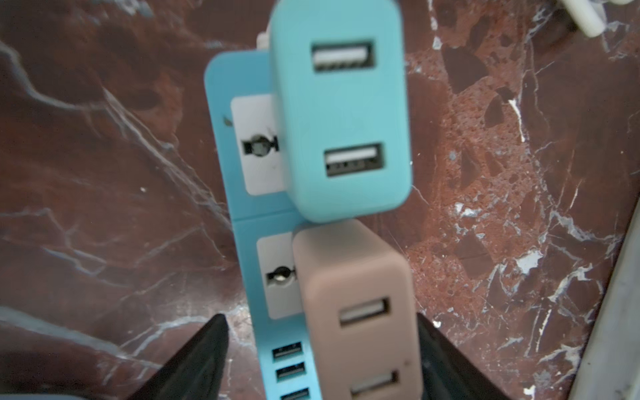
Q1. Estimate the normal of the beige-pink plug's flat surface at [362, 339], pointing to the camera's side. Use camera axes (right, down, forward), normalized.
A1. [0.16, 0.14, -0.98]

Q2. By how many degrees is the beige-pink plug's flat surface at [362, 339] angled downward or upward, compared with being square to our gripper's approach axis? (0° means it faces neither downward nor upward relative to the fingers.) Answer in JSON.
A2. {"direction": "up", "degrees": 19}

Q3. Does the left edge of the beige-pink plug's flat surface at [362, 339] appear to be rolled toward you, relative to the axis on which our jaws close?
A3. Yes

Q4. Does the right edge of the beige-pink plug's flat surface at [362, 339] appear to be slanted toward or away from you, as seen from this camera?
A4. Away

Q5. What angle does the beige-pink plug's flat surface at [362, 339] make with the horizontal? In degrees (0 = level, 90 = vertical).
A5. 2°

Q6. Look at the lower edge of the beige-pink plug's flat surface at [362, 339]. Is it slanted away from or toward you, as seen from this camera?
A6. Away

